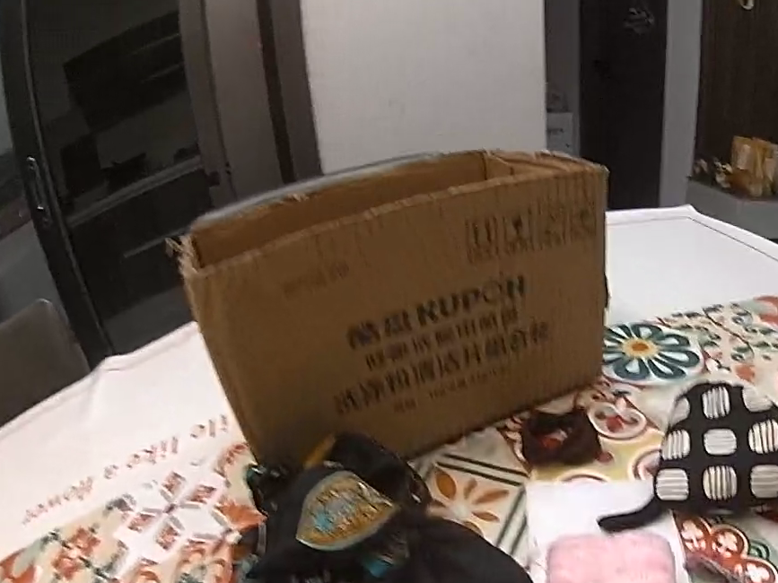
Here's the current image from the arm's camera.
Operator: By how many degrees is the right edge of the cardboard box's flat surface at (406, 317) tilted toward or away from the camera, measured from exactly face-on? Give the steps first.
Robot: Normal (right, down, forward): (0.33, 0.29, -0.90)
Result: away by 22 degrees
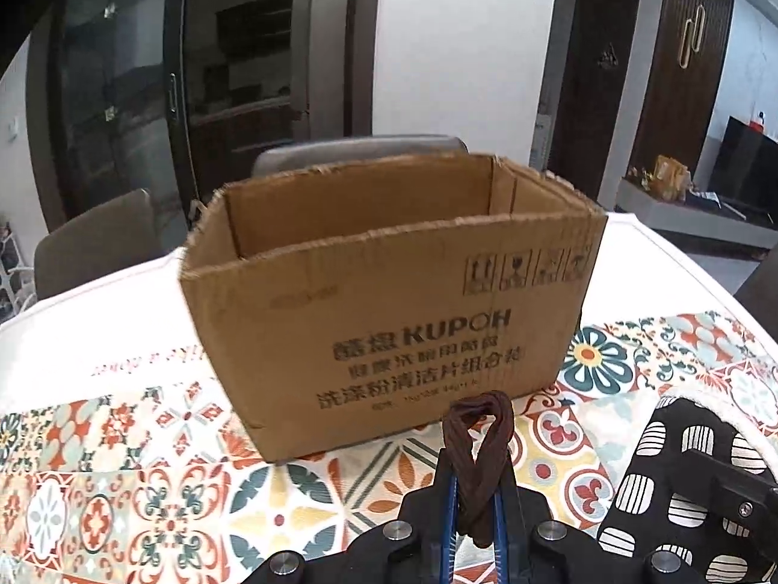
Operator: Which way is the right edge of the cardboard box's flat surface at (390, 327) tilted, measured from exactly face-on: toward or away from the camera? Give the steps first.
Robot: Normal (right, down, forward): (0.24, 0.53, -0.81)
Result: away
